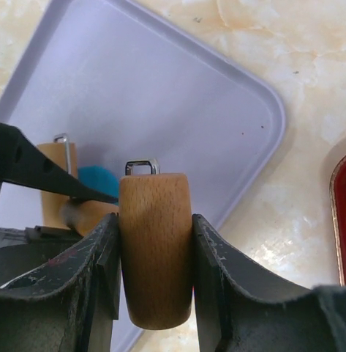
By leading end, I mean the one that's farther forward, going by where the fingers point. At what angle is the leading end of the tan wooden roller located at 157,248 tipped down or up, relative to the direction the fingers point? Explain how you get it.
Ends: upper 153,174; lower 162,329
Axis, lower to upper (right, down, forward): (-0.05, -1.00, -0.06)
Fingers: (-0.02, -0.76, 0.65)
Result: 44 degrees up.
